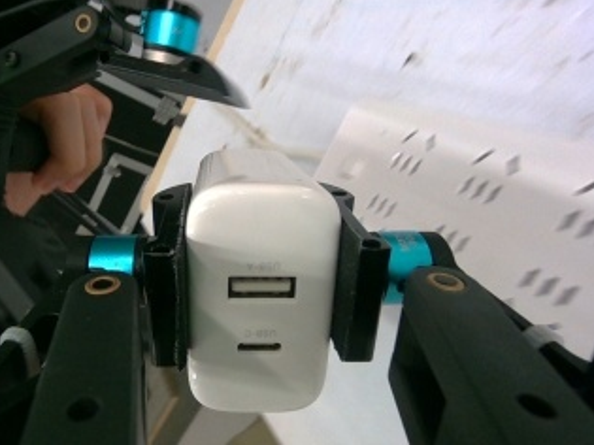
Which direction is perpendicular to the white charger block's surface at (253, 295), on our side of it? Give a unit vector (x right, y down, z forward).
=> (0.19, 0.27, -0.95)
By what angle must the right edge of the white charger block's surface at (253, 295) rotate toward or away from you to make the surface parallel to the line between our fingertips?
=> Turn it 1 deg away from me.
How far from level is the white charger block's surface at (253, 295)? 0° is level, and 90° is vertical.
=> 65 deg.
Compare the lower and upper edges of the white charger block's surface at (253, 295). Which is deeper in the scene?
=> The lower edge.
